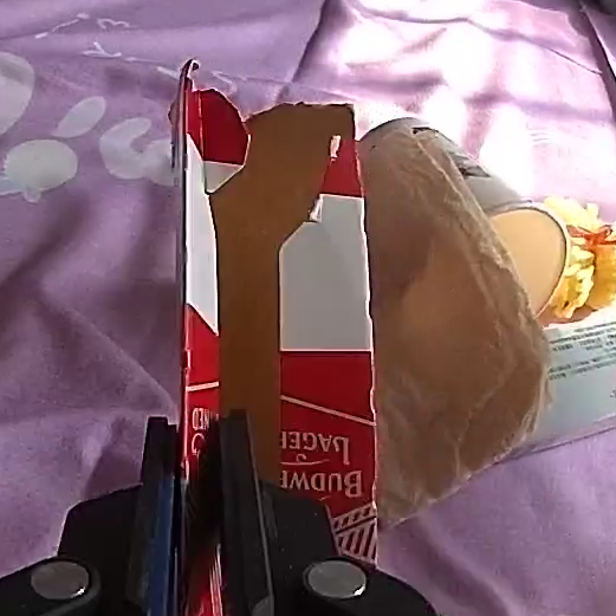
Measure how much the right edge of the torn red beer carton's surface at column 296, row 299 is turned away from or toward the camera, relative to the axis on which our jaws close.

Away from the camera by 1 deg.

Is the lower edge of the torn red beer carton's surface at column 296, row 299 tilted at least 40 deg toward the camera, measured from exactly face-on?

No.

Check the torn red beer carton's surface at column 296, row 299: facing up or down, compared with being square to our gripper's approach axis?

Up.

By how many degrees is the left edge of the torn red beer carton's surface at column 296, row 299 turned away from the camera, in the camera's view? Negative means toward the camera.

-10

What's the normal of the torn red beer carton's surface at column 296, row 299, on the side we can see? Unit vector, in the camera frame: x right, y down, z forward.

[0.18, -0.31, -0.93]

